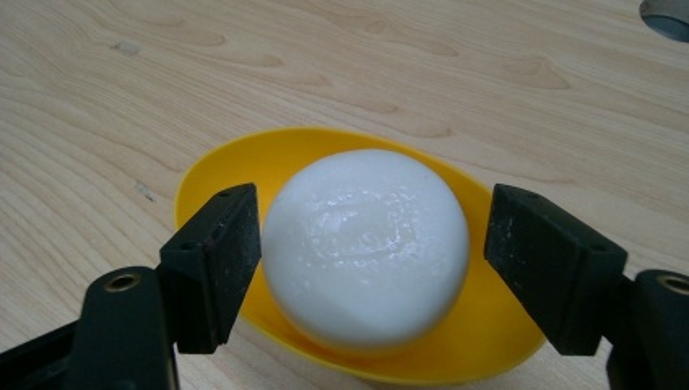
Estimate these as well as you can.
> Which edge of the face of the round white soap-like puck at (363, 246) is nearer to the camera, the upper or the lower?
the lower edge
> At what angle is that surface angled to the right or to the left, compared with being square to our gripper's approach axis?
9 deg to the left
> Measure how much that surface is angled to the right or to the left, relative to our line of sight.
3 deg to the left
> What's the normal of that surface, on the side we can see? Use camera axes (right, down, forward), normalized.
[-0.10, -0.46, -0.88]
